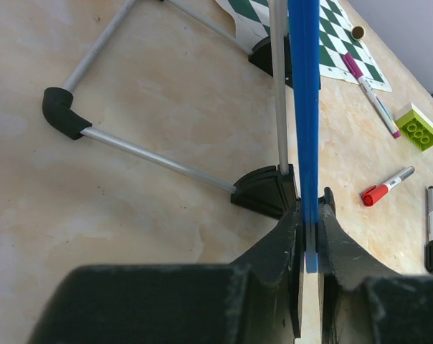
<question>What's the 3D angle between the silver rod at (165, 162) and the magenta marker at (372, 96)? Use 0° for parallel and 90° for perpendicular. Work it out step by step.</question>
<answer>Ends: right (236, 190); left (81, 129)
Axis, left to right (right, down, forward): [0.88, 0.38, 0.28]
Other ends: upper (345, 54); lower (398, 137)
Other axis, lower to upper: [-0.44, -0.85, 0.29]
Result: 51 degrees</answer>
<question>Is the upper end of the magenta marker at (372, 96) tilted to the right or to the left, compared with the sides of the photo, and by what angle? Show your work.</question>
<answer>Ends: upper (345, 54); lower (398, 137)
Result: 33 degrees to the left</answer>
